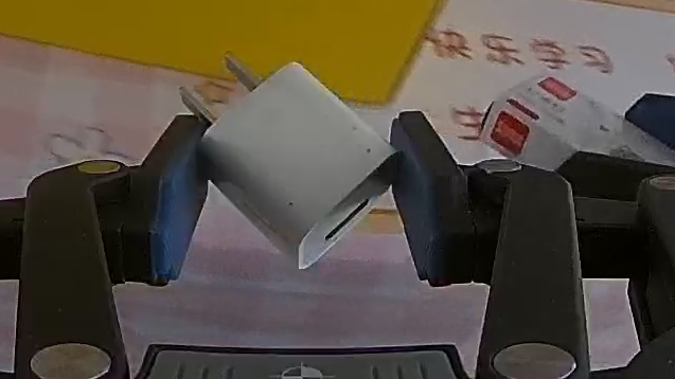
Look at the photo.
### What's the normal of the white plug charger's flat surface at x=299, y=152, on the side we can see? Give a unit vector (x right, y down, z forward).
(-0.04, -0.38, -0.92)

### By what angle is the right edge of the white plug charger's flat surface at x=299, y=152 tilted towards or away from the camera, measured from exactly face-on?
towards the camera by 5 deg

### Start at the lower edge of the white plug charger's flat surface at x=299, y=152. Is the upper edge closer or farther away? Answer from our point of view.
farther away

